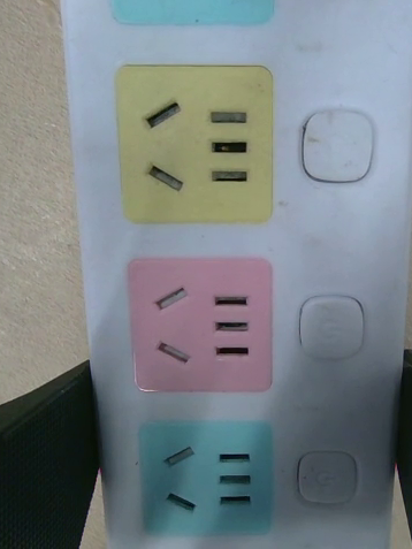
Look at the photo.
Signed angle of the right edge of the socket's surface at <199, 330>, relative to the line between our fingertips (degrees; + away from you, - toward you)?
0
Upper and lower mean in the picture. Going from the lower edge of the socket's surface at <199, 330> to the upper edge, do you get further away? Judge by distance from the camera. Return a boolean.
False
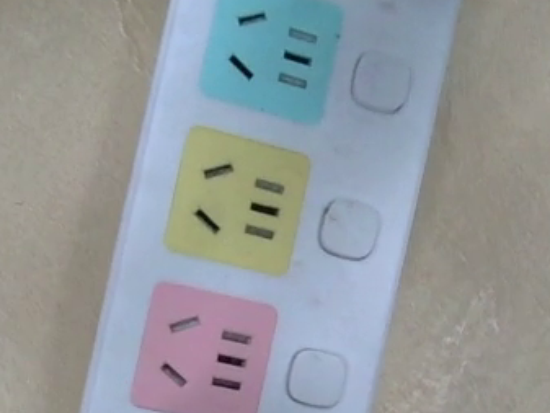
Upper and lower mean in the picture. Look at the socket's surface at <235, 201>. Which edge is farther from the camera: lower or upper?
The upper edge
